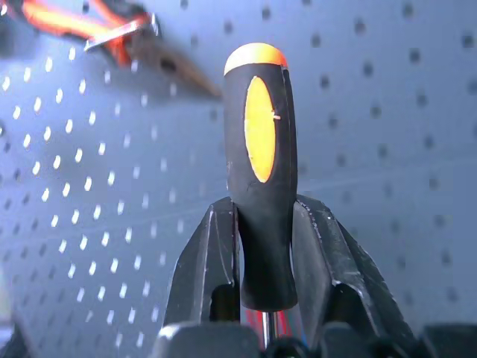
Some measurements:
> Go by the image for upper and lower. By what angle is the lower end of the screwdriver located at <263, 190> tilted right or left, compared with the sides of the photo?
3 degrees right
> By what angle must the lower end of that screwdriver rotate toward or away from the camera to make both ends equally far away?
Turn it 7 degrees toward the camera
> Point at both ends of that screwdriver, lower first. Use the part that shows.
<270, 342> and <256, 43>
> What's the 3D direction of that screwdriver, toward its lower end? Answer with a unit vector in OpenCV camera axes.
x=0.05, y=1.00, z=0.05
